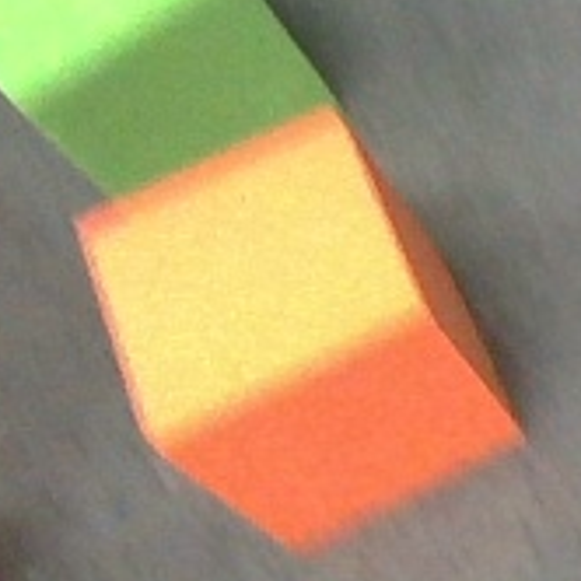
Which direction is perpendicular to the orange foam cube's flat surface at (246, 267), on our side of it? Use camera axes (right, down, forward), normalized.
[-0.40, -0.47, -0.79]
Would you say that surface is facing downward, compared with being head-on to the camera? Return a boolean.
False
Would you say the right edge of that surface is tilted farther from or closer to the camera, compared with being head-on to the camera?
Closer to the camera
